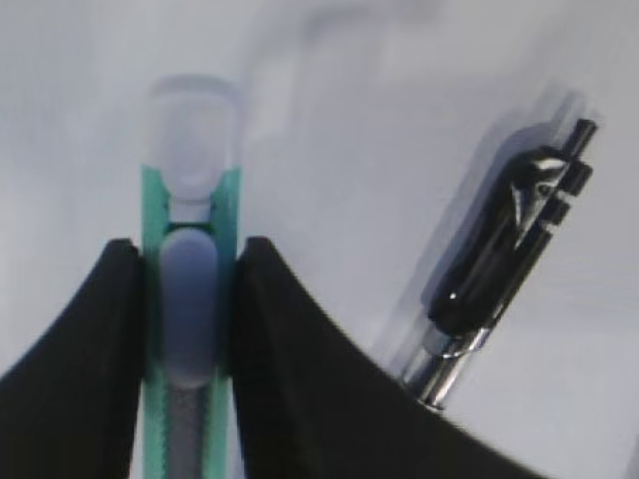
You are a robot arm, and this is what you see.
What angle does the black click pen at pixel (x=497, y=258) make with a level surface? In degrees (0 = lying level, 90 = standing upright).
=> 2 degrees.
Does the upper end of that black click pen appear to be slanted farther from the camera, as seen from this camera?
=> No.
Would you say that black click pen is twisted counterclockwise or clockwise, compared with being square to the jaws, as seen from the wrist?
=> CW.
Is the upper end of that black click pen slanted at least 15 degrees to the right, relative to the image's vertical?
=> Yes.
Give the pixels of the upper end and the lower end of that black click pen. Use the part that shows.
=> (x=579, y=115) and (x=417, y=399)
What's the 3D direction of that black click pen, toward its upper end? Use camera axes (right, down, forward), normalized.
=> (0.45, -0.86, -0.24)
